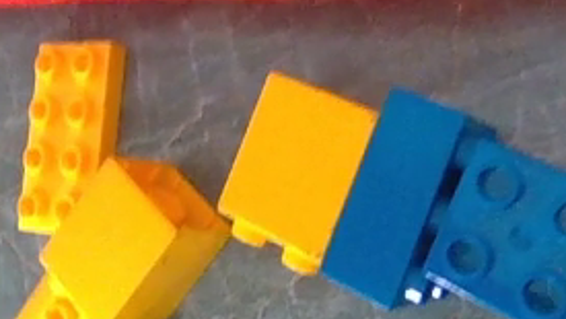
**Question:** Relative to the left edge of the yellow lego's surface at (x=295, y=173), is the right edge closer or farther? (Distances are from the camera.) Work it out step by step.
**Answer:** Normal (right, down, forward): (-0.43, -0.06, -0.90)
Result: Closer.

